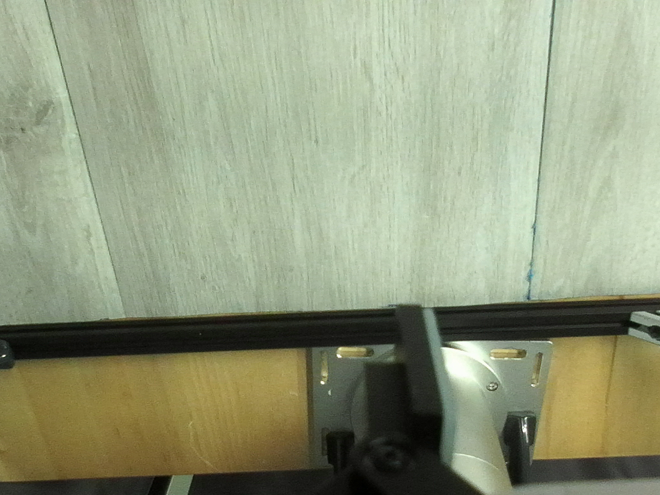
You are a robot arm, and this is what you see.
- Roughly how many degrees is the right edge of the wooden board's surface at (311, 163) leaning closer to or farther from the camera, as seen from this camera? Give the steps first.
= Normal (right, down, forward): (-0.04, 0.39, -0.92)
Result: closer to the camera by 4°
